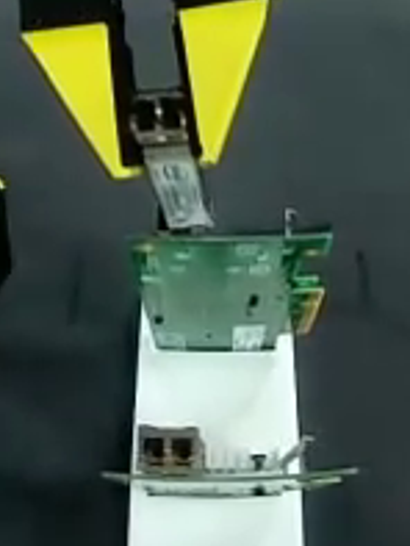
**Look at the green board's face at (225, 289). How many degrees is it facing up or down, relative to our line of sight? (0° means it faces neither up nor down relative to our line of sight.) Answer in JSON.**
{"direction": "down", "degrees": 68}

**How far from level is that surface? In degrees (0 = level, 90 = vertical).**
90°.

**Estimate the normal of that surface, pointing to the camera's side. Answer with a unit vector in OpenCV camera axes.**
x=-0.01, y=0.92, z=-0.40

